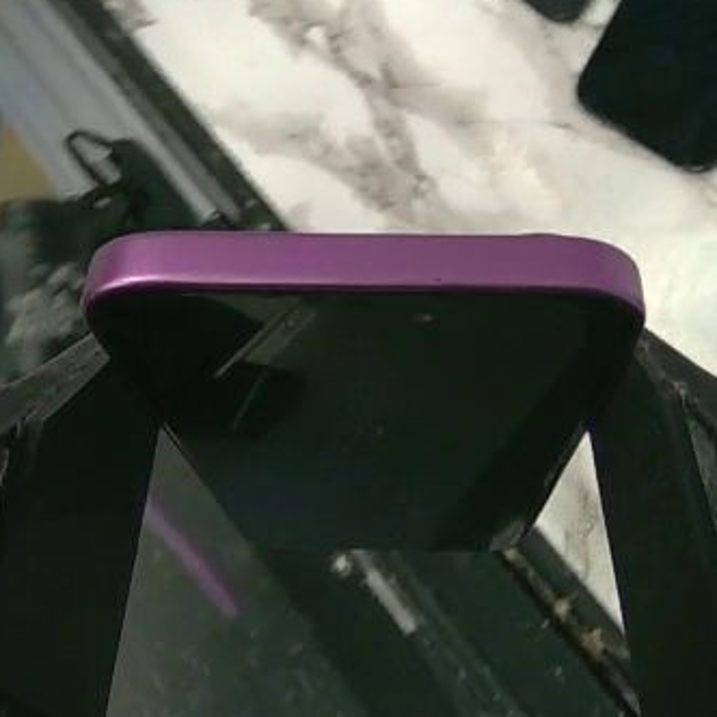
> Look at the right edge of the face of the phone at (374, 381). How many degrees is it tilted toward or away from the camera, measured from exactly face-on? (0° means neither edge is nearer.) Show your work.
Normal (right, down, forward): (-0.04, 0.90, -0.43)
Result: Toward the camera by 4°.
